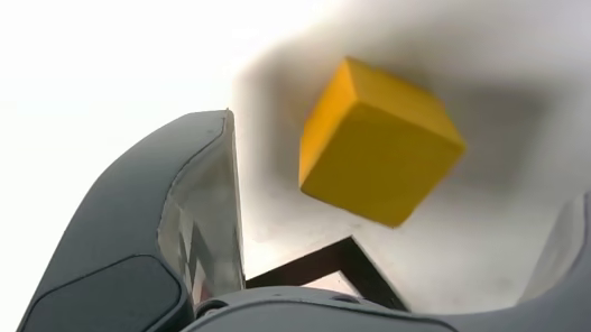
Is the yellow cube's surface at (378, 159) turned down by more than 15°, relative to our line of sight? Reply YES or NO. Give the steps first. Normal (right, down, forward): (-0.01, 0.55, -0.84)
Result: YES
